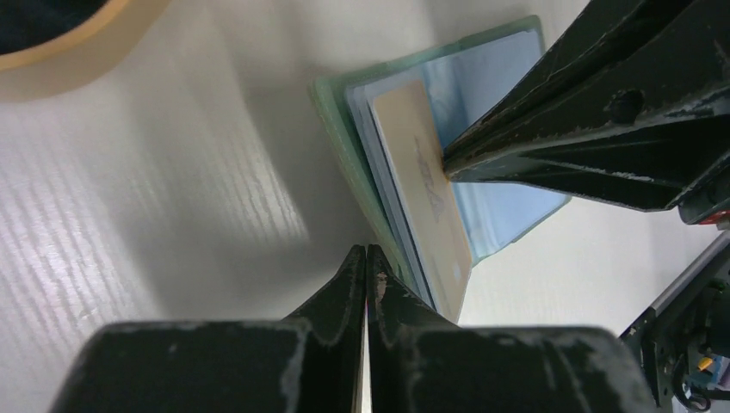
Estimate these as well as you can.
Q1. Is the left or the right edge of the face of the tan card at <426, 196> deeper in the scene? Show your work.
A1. Normal (right, down, forward): [0.86, -0.14, -0.49]
Result: Right

